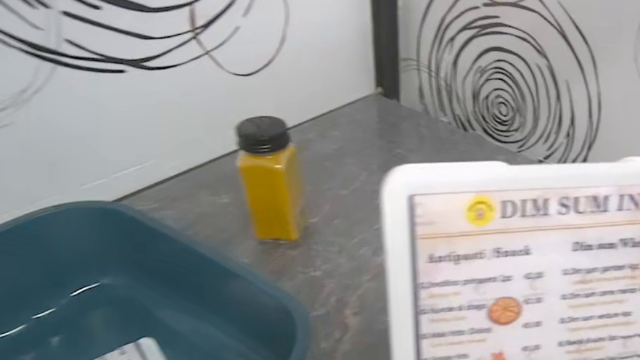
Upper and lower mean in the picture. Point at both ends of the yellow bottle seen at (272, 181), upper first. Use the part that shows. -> (258, 116) and (285, 242)
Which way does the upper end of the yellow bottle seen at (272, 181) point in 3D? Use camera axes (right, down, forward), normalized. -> x=-0.11, y=-0.88, z=-0.47
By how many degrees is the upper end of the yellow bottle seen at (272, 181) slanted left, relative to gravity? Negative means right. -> 0
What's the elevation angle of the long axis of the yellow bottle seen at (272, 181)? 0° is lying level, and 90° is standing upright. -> 86°
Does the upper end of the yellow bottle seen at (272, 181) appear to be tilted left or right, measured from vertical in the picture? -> left
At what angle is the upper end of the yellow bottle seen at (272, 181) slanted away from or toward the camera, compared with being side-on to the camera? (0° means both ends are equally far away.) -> 28° toward
